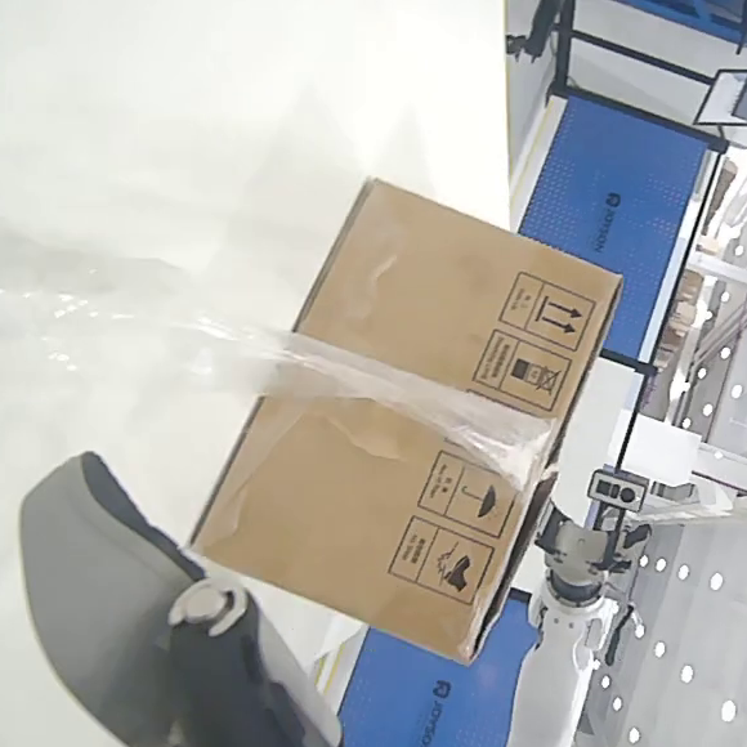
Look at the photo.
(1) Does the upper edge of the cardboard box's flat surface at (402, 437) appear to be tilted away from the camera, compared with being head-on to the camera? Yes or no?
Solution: yes
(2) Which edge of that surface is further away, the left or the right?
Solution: left
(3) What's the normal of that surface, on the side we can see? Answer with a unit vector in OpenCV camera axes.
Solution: [-0.20, -0.24, -0.95]
